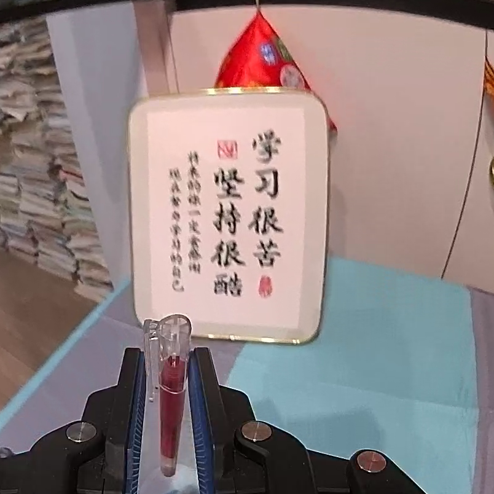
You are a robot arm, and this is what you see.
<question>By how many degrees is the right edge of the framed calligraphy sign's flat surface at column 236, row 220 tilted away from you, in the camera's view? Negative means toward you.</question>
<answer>-6</answer>
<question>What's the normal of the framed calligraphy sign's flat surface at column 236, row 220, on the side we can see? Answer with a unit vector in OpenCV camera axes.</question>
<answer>(-0.08, 0.17, -0.98)</answer>
